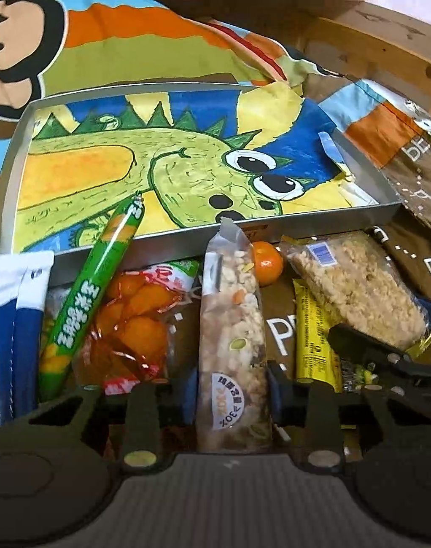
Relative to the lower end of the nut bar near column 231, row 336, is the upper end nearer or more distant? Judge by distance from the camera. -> more distant
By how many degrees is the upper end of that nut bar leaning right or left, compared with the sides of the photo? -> left by 1 deg
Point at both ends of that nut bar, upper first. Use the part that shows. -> column 230, row 219 and column 233, row 453
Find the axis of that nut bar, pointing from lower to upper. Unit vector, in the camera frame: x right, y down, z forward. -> (0.03, -0.73, 0.69)
